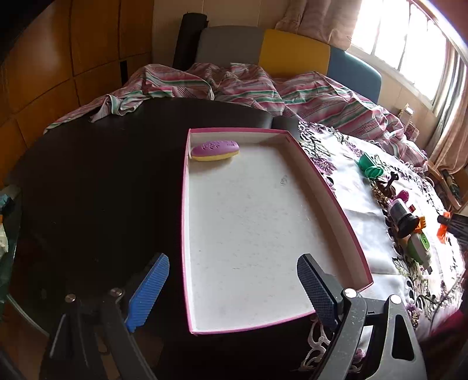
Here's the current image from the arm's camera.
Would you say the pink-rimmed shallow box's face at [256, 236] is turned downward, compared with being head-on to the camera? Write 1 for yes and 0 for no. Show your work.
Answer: Normal (right, down, forward): x=0.10, y=-0.69, z=-0.72
Result: 0
